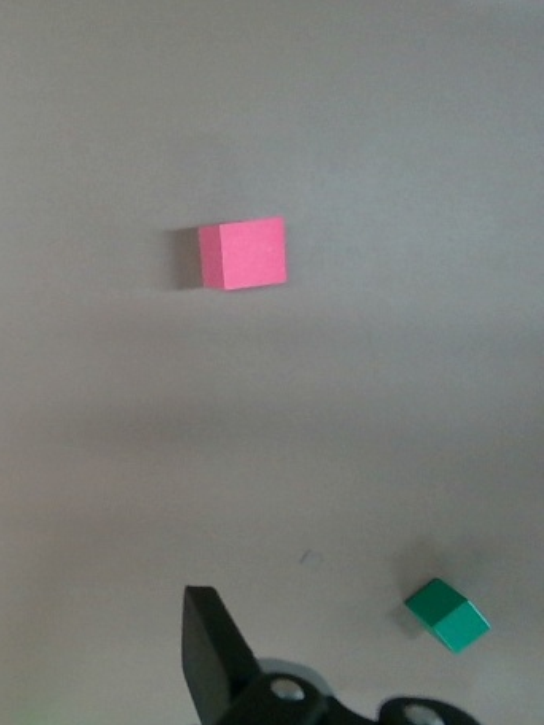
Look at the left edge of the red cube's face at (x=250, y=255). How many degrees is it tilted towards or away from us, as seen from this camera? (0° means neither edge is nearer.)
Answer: towards by 21 degrees
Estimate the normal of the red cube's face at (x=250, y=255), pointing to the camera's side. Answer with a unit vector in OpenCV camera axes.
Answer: x=0.39, y=0.17, z=-0.91
